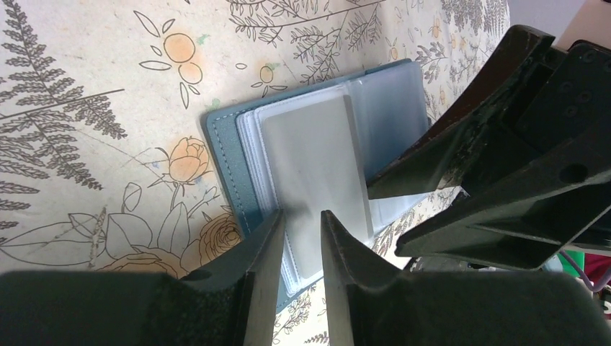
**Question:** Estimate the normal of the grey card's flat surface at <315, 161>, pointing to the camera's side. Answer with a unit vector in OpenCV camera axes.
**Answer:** [0.69, -0.02, -0.72]

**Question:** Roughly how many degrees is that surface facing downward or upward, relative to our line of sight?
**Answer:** 4 degrees upward.

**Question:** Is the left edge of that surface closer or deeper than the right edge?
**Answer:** Closer.

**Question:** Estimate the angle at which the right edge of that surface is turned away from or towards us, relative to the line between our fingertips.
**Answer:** 44 degrees away from us.

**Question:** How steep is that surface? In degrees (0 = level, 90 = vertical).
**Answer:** 3 degrees.

